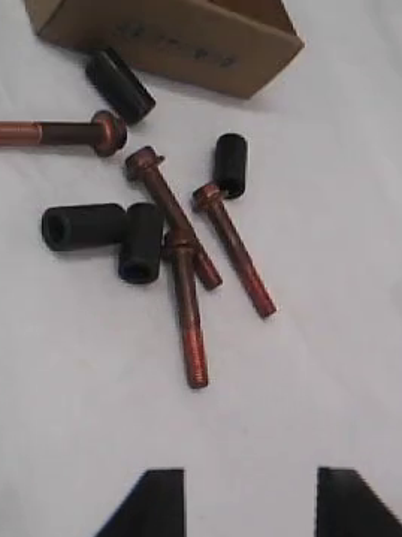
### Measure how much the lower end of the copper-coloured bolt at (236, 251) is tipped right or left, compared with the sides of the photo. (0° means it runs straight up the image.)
27 degrees right.

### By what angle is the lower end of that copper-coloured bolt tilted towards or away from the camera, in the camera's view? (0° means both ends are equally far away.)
2 degrees towards.

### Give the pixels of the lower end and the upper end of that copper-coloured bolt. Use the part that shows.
(269, 316) and (202, 186)

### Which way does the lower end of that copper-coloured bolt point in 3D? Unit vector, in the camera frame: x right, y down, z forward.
x=0.46, y=0.89, z=-0.04

